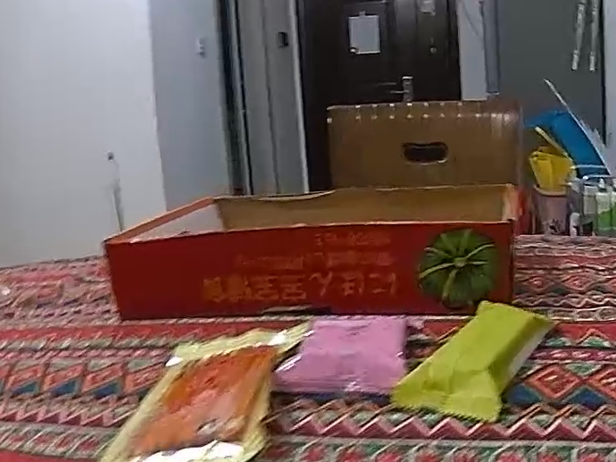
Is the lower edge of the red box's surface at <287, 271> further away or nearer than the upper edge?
further away

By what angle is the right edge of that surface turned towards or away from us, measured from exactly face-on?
18° towards

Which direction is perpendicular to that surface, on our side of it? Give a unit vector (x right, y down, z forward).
x=-0.27, y=0.24, z=-0.93

